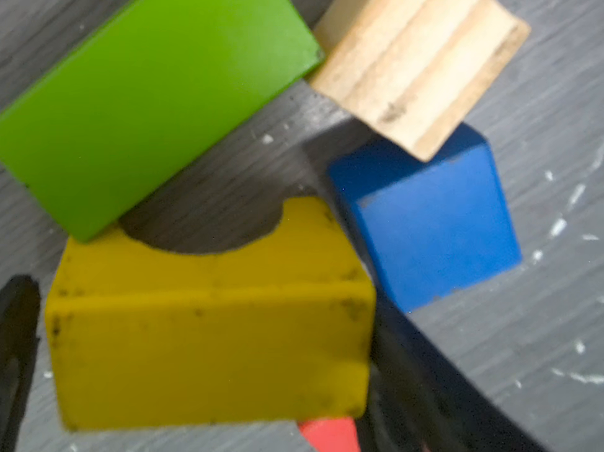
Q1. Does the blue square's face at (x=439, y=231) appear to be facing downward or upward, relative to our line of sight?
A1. down

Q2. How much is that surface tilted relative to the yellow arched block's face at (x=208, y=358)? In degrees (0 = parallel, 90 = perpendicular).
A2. 2 deg

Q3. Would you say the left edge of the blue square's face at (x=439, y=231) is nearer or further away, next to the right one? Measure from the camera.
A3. nearer

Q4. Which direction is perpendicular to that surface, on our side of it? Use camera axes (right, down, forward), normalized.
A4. x=0.24, y=0.57, z=-0.79

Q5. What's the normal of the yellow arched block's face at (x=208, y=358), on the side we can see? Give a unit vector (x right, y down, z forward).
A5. x=0.26, y=0.53, z=-0.81

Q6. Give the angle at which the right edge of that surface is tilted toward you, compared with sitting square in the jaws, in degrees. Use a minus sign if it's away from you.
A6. 0

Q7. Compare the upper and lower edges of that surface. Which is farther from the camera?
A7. lower

